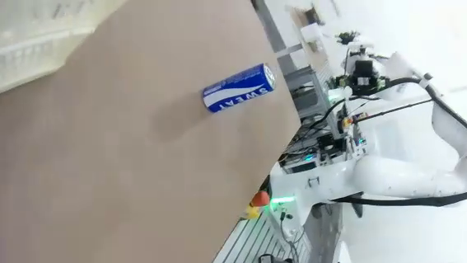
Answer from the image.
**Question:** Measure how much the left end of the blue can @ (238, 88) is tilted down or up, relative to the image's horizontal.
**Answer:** 22° down

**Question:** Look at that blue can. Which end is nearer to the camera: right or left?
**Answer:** right

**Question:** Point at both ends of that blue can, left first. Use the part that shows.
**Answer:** (204, 103) and (273, 75)

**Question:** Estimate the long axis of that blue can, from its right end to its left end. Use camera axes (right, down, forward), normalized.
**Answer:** x=-0.85, y=0.31, z=0.42

